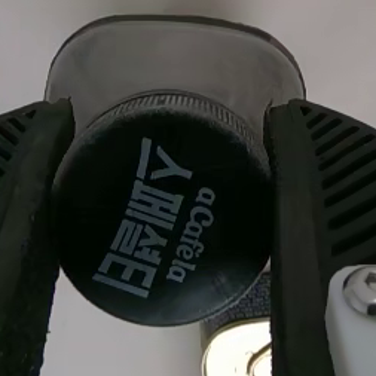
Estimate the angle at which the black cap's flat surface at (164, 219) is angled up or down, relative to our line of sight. 21° down.
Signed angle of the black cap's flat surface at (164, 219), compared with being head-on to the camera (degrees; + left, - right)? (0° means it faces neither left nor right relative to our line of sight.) 4
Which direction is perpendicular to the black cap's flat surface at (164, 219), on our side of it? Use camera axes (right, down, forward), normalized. [-0.03, 0.31, -0.95]
